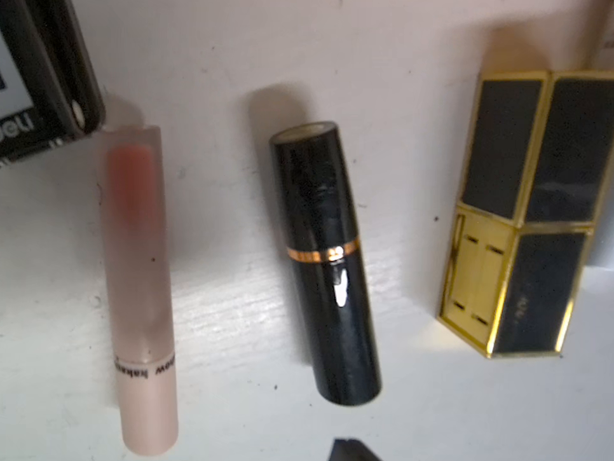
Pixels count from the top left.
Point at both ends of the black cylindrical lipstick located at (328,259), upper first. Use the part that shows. (304,124) and (353,405)
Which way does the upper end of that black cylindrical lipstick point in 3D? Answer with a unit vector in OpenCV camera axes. (-0.17, -0.90, -0.39)
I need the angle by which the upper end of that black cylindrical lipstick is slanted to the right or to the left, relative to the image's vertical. Left by 10 degrees
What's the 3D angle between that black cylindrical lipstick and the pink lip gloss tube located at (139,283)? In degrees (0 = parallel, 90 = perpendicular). 13 degrees
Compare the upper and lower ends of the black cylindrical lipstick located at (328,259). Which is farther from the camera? Lower
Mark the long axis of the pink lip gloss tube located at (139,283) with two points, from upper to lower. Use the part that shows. (127,127) and (152,455)
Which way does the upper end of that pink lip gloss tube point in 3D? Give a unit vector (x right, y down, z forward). (0.05, -0.94, -0.35)
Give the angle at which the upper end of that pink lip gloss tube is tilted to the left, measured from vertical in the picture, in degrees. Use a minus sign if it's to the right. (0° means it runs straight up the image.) 4
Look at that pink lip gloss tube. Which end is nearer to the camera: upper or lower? Upper
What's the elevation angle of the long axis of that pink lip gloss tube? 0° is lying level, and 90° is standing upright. 2 degrees
